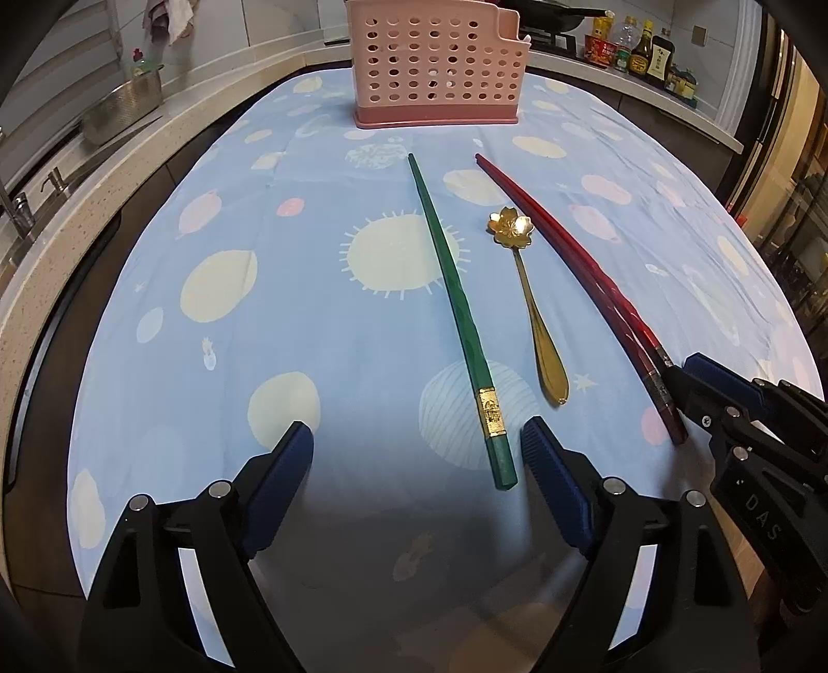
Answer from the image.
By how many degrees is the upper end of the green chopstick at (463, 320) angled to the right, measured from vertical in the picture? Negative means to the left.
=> -16
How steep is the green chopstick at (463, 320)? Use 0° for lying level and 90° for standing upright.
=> 1°
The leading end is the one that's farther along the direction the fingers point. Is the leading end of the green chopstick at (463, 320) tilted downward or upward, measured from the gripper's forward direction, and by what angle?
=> 42° upward
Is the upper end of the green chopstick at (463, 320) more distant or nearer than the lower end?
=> More distant
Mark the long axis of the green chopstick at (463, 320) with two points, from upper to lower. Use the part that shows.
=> (409, 154) and (507, 489)
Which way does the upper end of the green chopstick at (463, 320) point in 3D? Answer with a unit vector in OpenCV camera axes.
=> x=-0.15, y=-0.84, z=0.53
